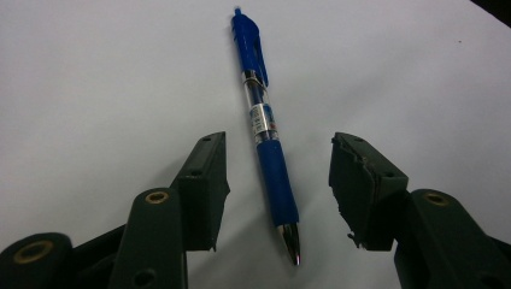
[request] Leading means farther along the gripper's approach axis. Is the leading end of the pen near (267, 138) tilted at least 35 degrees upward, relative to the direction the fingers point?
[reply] yes
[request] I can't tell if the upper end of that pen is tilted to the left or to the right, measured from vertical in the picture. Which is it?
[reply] to the left
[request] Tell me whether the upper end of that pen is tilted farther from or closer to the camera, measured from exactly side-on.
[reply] farther from the camera
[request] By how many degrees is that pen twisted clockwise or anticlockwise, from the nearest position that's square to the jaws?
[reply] 14 degrees anticlockwise
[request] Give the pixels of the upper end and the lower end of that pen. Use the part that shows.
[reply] (238, 8) and (295, 265)
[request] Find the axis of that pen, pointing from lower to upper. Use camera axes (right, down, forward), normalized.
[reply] (-0.18, -0.89, 0.41)
